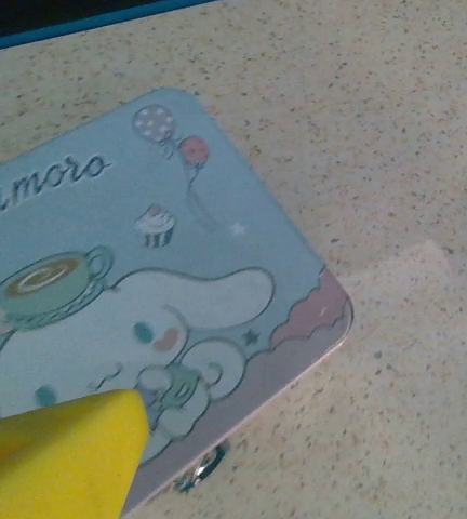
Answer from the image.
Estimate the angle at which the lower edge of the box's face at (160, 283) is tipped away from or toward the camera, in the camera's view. Toward by 13°.
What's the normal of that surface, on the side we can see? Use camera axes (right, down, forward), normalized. [-0.07, -0.27, -0.96]
